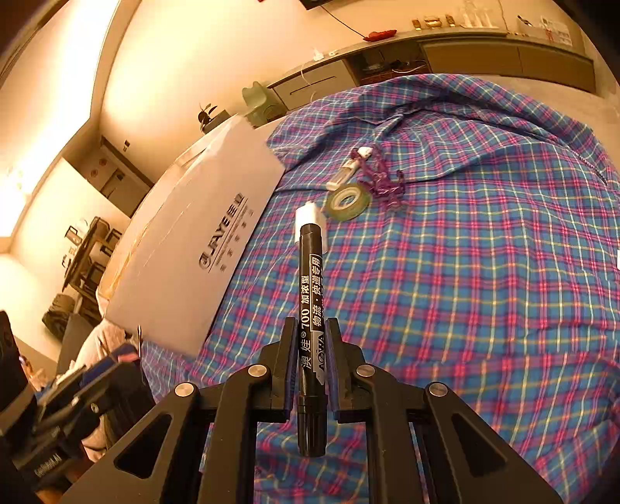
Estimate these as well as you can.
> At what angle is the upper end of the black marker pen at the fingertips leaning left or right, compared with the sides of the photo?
0 degrees.
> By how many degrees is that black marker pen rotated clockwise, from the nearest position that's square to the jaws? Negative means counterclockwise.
0
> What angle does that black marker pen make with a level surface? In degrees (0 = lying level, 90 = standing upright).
6 degrees.
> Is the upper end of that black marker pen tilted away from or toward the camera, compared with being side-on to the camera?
Away.
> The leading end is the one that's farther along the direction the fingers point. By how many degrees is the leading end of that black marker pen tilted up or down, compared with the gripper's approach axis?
46 degrees up.
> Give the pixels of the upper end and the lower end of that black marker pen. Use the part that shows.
<310, 223> and <311, 456>
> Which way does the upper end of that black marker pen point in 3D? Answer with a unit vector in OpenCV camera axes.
[0.00, -0.85, 0.53]
